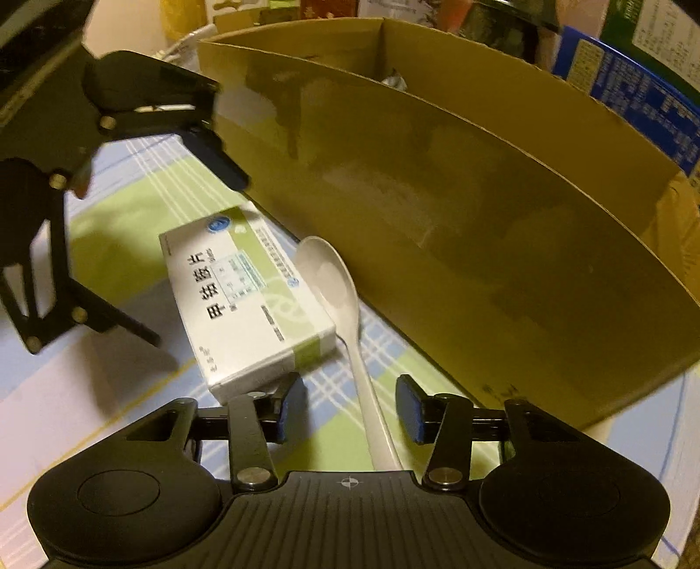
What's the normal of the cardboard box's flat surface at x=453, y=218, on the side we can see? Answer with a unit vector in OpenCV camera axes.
x=-0.74, y=0.50, z=-0.45
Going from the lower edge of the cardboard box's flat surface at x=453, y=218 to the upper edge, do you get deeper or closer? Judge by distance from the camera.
closer
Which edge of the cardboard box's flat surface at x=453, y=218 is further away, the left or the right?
left
